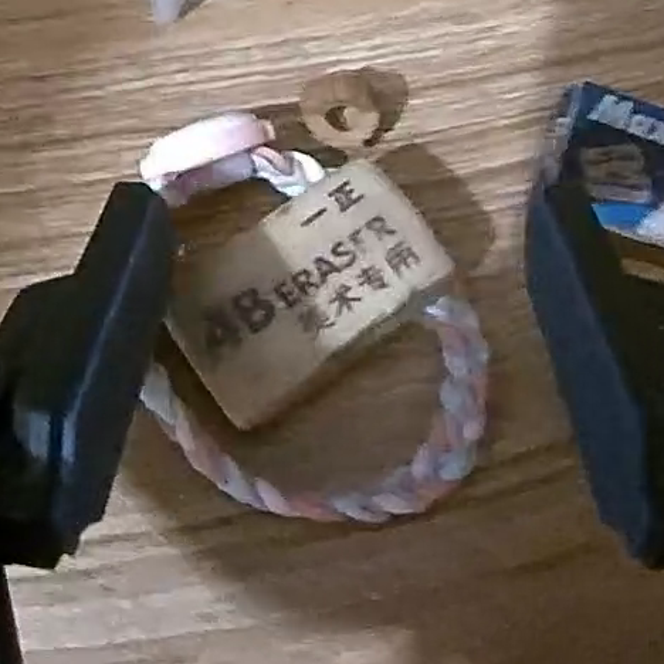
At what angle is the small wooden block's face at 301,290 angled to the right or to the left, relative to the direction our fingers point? to the left by 1 degree
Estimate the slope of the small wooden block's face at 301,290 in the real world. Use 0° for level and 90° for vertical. 11 degrees
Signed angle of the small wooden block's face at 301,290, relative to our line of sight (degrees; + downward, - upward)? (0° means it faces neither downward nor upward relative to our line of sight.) -8
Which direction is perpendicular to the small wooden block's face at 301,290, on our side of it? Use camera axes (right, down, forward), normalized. x=-0.01, y=-0.09, z=-1.00
